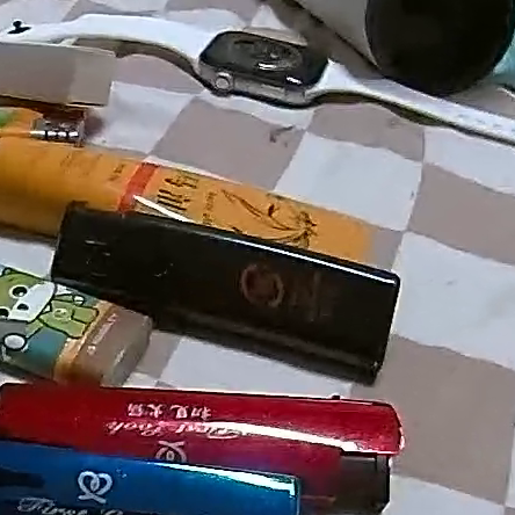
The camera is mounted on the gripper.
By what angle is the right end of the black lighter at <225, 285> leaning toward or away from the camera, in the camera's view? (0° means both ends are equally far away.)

toward the camera by 8 degrees

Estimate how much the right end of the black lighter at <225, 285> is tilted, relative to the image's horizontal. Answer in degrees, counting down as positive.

17

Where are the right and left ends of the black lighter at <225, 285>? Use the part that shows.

<390, 338> and <57, 239>

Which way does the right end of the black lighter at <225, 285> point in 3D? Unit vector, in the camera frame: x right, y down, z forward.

[0.96, 0.27, -0.11]

